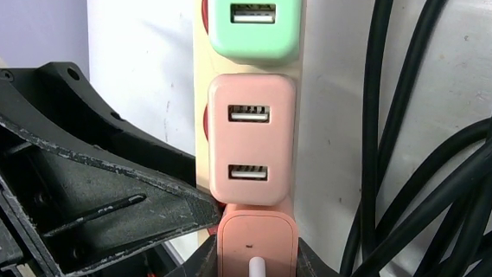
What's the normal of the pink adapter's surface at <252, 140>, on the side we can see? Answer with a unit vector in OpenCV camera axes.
[-0.11, 0.13, -0.99]

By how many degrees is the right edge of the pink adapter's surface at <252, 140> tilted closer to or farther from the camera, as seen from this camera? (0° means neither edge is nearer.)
closer by 5 deg

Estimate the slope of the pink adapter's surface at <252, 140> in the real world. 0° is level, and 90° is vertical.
46 deg

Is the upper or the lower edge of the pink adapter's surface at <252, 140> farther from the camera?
lower

